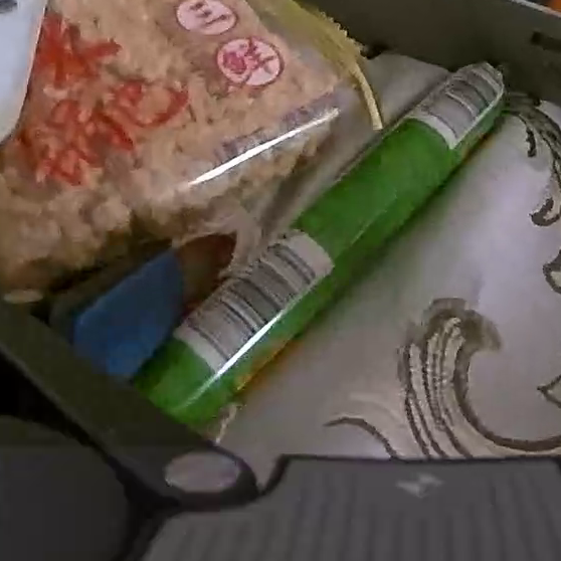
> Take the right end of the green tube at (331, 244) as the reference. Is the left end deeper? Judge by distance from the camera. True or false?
False
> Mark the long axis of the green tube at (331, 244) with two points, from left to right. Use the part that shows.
(158, 408) and (503, 74)
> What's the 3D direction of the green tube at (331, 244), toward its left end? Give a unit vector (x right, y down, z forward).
(-0.66, 0.63, -0.40)
